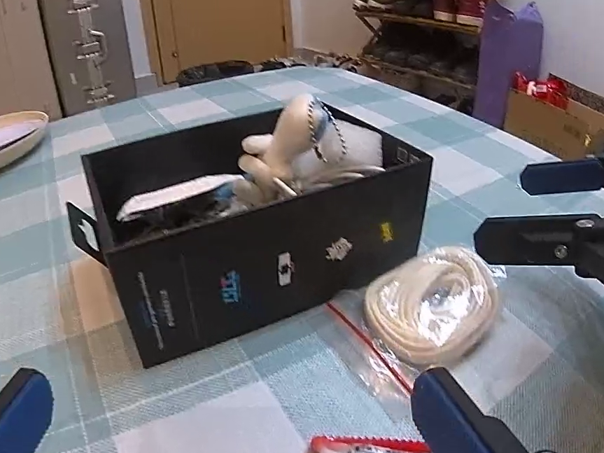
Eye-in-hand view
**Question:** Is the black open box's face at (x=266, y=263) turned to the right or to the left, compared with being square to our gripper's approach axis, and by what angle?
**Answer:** 24° right

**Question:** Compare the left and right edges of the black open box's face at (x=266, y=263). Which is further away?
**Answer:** Right

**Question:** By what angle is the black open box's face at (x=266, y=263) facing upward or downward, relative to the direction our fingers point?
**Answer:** 18° down

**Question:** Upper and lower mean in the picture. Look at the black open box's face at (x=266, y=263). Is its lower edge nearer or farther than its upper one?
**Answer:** Farther

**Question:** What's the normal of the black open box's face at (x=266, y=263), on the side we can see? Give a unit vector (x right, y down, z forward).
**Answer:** x=0.51, y=0.48, z=-0.72

